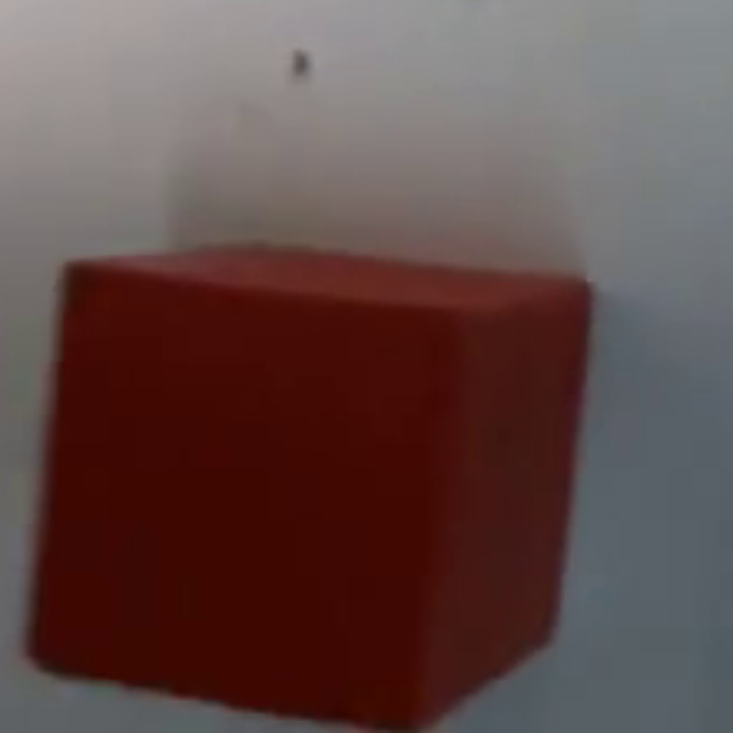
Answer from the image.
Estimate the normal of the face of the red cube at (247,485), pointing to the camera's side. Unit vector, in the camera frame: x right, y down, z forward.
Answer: x=-0.40, y=0.13, z=-0.91
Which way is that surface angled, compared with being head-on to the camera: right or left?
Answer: left
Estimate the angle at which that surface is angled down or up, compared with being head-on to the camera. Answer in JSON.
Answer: {"direction": "down", "degrees": 11}
